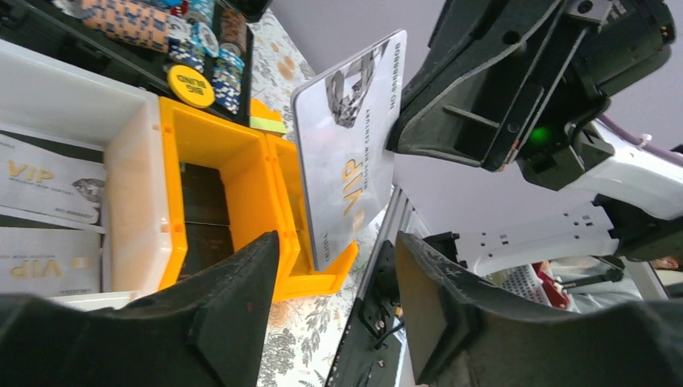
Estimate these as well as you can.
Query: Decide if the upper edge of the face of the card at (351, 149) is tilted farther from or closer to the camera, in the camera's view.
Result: Closer to the camera.
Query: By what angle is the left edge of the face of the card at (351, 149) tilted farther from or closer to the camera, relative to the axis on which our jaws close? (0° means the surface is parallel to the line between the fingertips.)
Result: Closer to the camera by 51°.
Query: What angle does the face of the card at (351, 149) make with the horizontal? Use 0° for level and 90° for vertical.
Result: 50°.
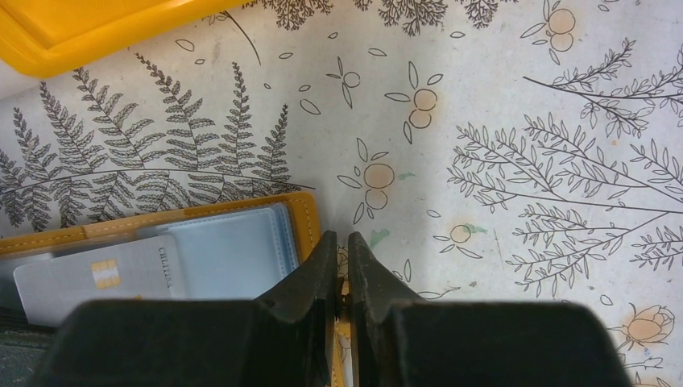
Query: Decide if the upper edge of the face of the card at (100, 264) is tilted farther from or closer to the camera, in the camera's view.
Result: Closer to the camera.
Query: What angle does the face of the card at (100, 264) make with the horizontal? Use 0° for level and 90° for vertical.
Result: 10°.
